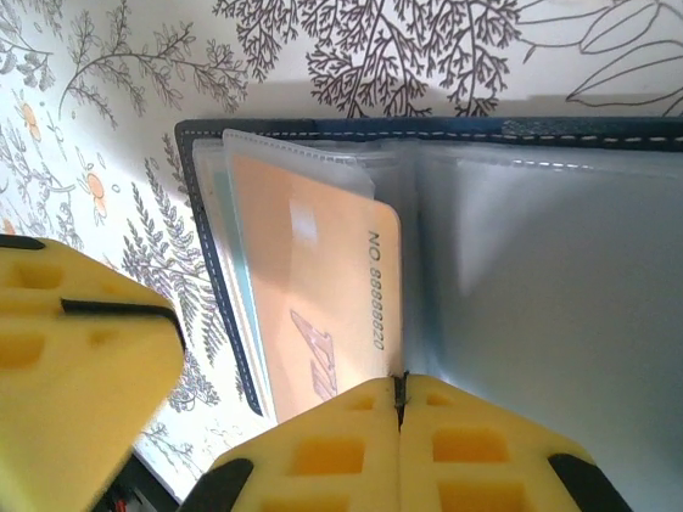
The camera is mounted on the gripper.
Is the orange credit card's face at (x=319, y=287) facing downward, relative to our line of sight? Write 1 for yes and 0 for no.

1

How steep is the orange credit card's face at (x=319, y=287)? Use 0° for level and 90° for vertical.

8 degrees.

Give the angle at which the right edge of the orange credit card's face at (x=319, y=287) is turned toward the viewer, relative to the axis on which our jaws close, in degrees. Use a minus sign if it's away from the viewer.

44

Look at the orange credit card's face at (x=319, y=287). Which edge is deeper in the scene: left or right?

Left.

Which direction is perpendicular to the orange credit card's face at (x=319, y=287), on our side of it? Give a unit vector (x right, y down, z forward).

x=-0.76, y=0.35, z=-0.56

